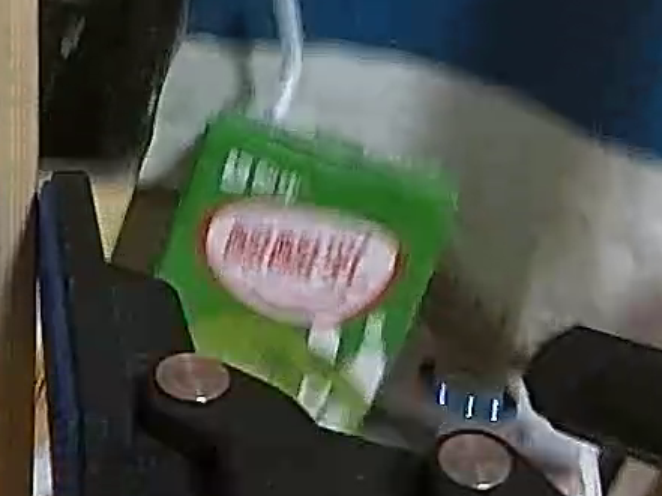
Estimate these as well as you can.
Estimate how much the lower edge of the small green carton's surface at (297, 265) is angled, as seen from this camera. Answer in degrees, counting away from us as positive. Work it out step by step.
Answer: Normal (right, down, forward): [-0.03, 0.26, -0.97]
Result: 16
